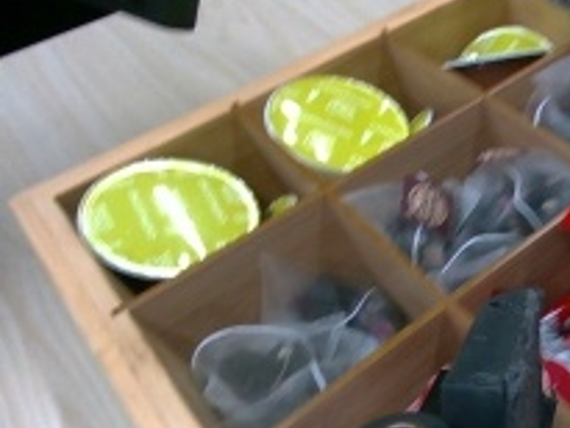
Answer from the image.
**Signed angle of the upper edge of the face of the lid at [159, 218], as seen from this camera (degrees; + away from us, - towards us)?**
39

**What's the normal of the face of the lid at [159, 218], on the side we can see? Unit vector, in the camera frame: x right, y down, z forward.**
(0.00, -0.64, -0.77)

